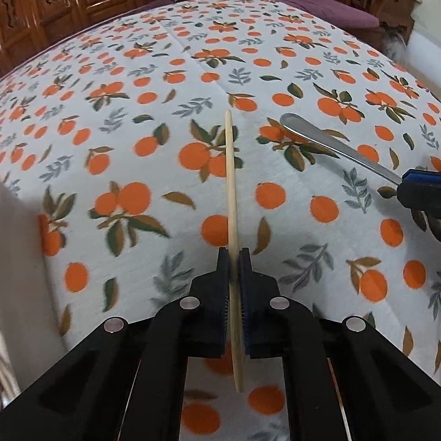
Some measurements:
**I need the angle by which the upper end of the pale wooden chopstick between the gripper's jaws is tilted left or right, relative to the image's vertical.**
Left by 2 degrees.

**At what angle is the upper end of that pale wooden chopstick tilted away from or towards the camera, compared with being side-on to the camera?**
Away by 30 degrees.

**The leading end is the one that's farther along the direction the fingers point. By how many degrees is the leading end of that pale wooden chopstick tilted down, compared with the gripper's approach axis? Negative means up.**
-41

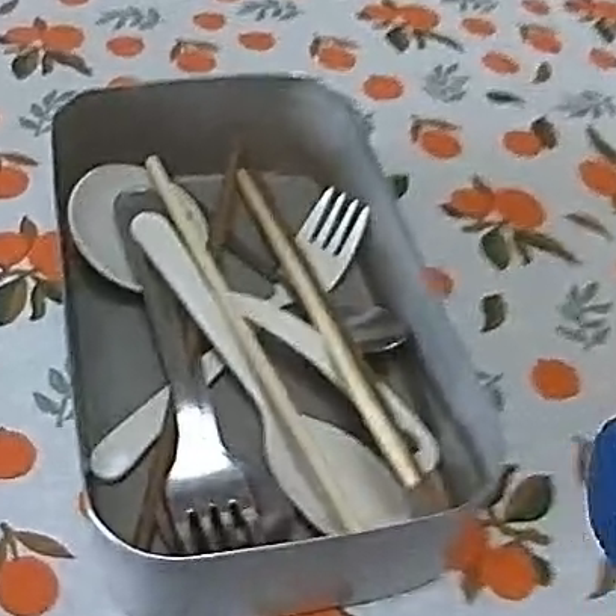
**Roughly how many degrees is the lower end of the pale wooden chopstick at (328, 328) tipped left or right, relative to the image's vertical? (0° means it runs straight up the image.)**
Right by 29 degrees.

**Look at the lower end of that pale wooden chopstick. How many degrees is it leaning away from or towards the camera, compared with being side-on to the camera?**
Towards by 49 degrees.

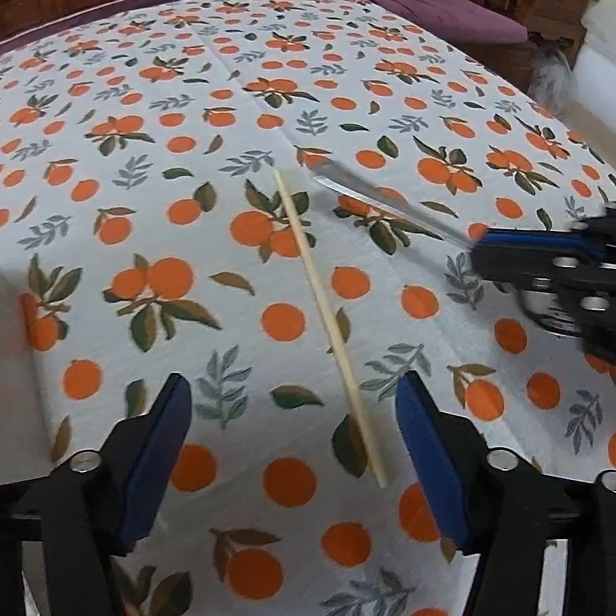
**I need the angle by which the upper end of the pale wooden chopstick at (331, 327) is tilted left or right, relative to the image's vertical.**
Left by 19 degrees.

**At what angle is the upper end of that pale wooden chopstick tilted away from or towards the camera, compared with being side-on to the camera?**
Away by 31 degrees.

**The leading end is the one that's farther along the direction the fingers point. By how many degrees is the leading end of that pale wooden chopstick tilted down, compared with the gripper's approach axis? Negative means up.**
-39

